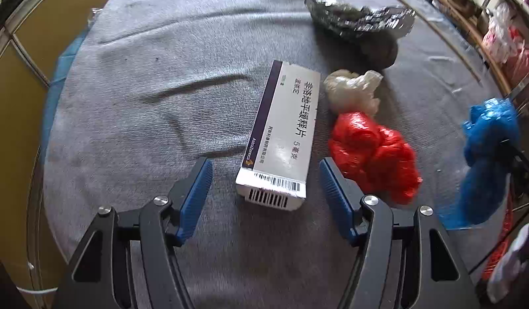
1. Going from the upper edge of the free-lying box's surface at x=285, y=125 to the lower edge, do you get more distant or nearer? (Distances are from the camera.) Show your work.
Normal (right, down, forward): (0.07, -0.34, -0.94)
Result: Nearer
